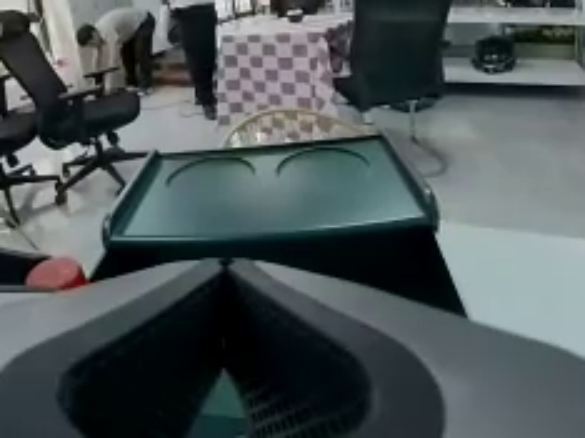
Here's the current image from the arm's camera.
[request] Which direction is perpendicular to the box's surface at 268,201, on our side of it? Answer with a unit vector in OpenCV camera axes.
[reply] (-0.07, -0.79, -0.61)
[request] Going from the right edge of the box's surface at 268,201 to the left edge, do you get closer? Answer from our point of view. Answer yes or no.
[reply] no
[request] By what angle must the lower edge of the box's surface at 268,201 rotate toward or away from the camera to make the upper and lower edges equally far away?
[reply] turn it 55° away from the camera
